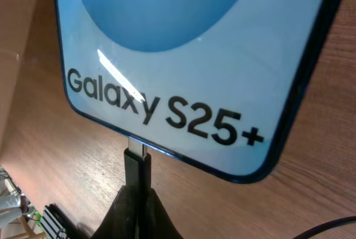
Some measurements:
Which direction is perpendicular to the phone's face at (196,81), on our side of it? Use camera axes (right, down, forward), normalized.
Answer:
x=-0.47, y=0.26, z=-0.85
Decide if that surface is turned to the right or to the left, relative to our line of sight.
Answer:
to the left
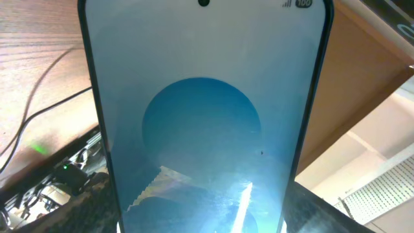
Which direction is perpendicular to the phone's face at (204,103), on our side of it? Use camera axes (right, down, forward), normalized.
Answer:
x=-0.04, y=0.37, z=-0.93
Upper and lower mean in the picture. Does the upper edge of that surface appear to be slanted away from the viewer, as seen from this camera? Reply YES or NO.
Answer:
NO
